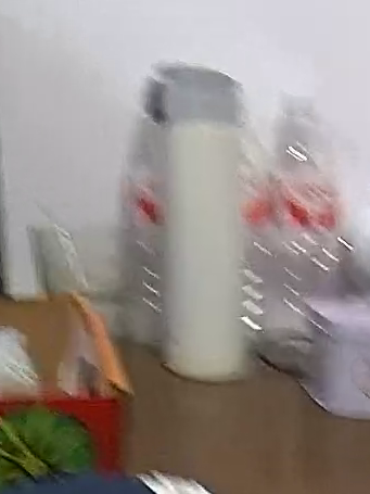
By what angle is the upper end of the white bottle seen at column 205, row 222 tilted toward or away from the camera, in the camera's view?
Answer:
5° toward the camera.
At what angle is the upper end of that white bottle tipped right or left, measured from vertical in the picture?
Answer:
0°.
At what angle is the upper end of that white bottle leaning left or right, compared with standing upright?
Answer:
2° right.
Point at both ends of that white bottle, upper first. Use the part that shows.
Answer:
column 200, row 65 and column 201, row 380
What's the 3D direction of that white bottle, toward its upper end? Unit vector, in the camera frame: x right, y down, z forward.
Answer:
(0.03, -0.99, -0.11)
